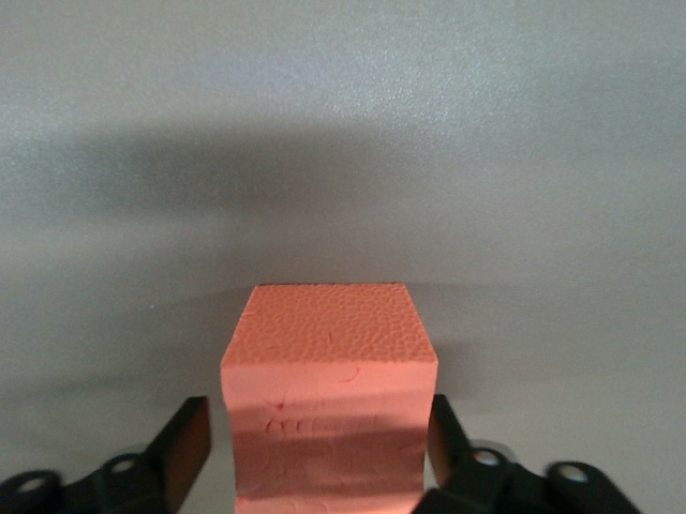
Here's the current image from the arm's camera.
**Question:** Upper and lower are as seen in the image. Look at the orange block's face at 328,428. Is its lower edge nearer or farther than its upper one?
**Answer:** farther

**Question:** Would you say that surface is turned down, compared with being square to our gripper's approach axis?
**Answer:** yes

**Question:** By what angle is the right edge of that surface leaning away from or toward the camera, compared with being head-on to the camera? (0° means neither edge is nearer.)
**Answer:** 0 degrees

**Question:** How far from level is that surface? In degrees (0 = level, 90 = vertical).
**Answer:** 1 degree

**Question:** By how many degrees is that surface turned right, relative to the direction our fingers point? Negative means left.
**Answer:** 1

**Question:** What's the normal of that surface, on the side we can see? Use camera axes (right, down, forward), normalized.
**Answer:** [0.02, 0.27, -0.96]

